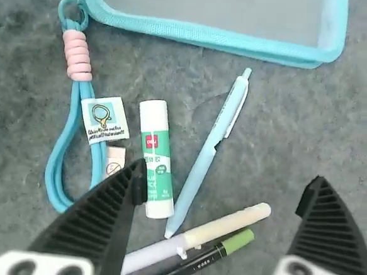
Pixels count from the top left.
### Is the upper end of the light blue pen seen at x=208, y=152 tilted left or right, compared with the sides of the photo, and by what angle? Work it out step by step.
Ends: upper x=251, y=68; lower x=166, y=237
Result: 27 degrees right

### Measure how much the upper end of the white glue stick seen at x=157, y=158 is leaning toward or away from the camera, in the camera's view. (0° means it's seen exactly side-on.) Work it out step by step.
Ends: upper x=151, y=100; lower x=163, y=218
Axis, lower to upper (right, down, forward): (-0.11, -0.99, 0.00)
Result: 4 degrees toward the camera

